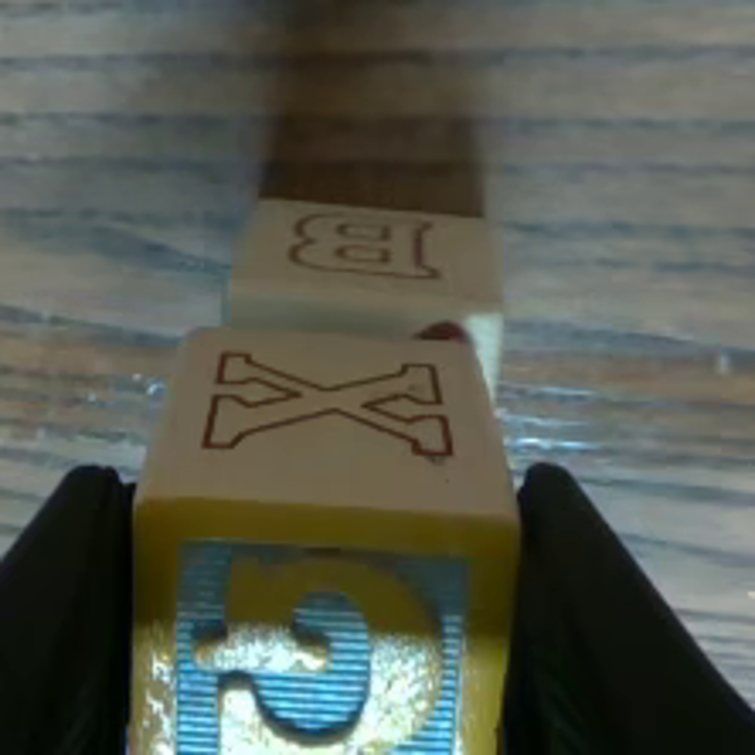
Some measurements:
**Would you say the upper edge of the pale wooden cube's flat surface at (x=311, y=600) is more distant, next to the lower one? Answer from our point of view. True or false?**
false

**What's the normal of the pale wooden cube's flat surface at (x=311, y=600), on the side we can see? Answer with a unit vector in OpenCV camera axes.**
[0.01, 0.30, -0.96]

